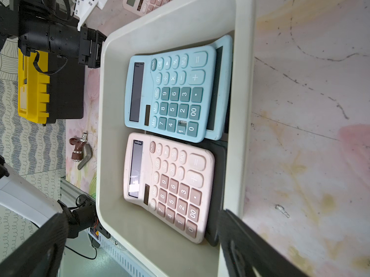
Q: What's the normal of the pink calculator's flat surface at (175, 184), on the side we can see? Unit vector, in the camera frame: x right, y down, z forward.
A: x=-0.48, y=0.06, z=-0.88
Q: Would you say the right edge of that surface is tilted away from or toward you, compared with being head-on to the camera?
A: Toward me.
